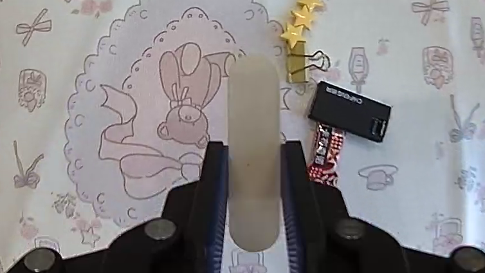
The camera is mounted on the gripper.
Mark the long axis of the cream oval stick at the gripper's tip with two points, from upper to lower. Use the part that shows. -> (254, 55) and (255, 251)
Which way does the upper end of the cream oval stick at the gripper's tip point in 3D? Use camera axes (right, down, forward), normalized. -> [0.00, -1.00, -0.07]
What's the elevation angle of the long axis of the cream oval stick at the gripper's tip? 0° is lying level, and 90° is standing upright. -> 1 degree
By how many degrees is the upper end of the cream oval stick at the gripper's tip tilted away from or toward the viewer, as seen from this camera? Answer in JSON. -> {"direction": "toward", "degrees": 7}
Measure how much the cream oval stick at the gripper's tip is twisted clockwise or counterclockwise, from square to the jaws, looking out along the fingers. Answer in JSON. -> {"direction": "none", "degrees": 0}
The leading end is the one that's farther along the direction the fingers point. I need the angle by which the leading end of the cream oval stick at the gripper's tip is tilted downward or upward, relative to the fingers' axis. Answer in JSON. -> {"direction": "up", "degrees": 66}
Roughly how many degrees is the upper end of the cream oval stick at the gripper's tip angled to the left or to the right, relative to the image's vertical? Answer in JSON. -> {"direction": "none", "degrees": 0}
